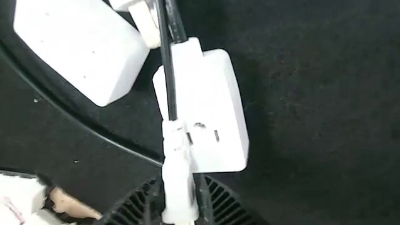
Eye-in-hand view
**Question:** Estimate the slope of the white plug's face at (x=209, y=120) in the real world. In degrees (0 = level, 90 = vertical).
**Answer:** 4°

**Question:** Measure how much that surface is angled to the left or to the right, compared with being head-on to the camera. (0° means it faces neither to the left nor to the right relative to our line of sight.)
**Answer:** 11° left

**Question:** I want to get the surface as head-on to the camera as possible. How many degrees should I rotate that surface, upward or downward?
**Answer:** turn it 29° up

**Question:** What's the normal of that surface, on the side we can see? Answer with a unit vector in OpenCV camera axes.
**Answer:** [-0.20, 0.45, -0.87]

